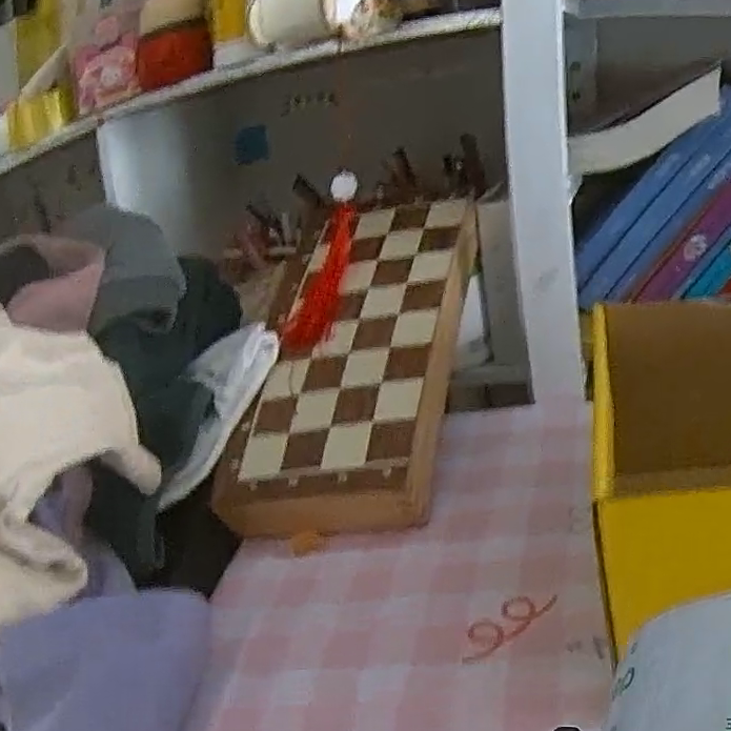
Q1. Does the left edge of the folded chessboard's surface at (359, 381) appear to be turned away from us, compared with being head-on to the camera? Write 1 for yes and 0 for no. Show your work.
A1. Normal (right, down, forward): x=-0.33, y=-0.65, z=-0.68
Result: 1

